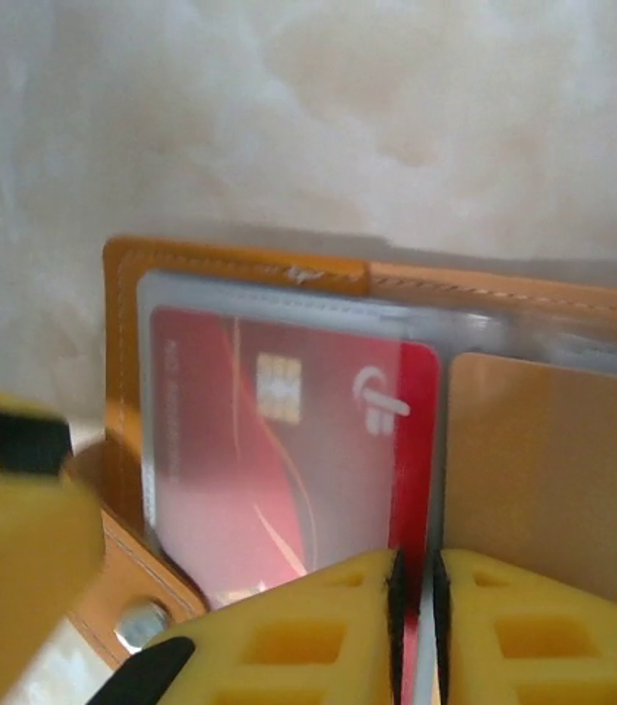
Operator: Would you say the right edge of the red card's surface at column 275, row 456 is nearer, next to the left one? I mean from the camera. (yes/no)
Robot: yes
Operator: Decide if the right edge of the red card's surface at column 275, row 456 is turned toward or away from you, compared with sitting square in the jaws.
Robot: toward me
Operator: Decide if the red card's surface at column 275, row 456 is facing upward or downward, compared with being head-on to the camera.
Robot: downward
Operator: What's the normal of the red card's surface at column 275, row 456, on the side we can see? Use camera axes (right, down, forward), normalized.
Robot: [-0.55, 0.14, -0.83]
